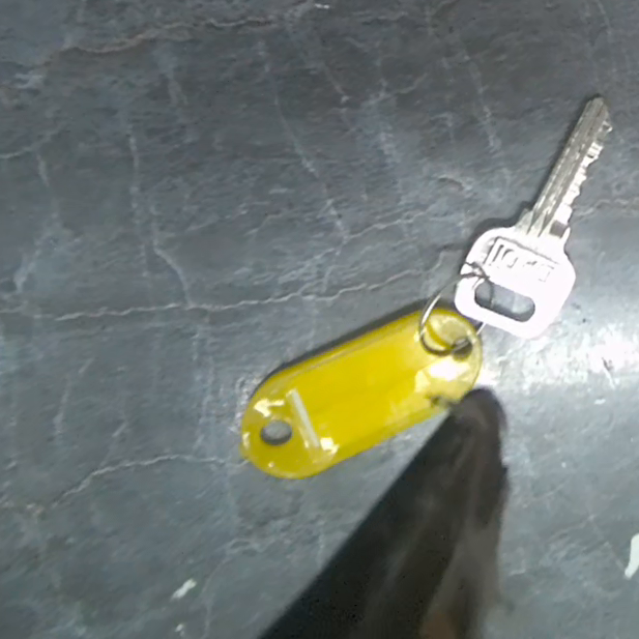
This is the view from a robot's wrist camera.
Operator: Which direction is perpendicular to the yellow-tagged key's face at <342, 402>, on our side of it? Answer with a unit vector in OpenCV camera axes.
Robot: [-0.18, 0.40, -0.90]
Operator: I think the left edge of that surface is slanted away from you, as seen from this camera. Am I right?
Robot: Yep
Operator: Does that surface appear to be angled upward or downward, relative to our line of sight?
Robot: Down
